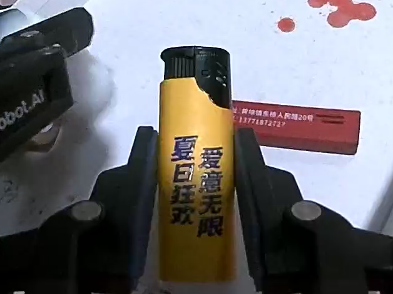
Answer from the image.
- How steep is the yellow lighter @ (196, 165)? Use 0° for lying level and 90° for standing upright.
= 17°
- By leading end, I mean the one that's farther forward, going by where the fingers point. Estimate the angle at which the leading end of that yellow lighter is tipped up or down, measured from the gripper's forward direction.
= up by 50°
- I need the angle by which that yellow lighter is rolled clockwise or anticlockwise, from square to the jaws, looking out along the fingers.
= anticlockwise by 1°
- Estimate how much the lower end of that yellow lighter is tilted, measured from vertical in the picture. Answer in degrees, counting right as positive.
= 1
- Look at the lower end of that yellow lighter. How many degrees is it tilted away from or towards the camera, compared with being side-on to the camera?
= towards by 7°
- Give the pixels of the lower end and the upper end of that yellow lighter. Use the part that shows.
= (198, 282) and (194, 46)
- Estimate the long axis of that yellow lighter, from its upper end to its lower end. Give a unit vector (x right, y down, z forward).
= [0.02, 0.99, -0.15]
